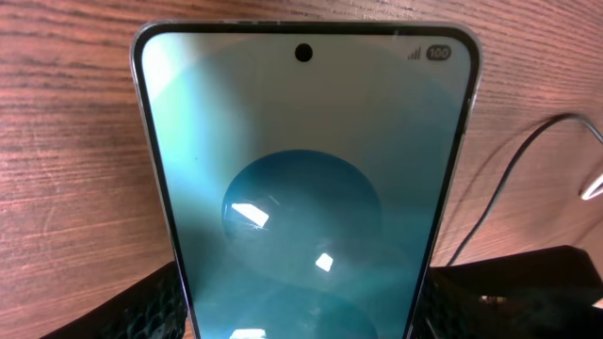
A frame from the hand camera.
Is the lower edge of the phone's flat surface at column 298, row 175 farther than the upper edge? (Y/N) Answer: Y
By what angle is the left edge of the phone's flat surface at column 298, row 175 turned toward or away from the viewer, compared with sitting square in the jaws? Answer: 0°
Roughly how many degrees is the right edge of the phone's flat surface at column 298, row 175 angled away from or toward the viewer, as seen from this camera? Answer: 1° toward
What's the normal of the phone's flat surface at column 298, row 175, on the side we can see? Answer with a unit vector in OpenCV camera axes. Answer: x=-0.01, y=0.42, z=-0.91
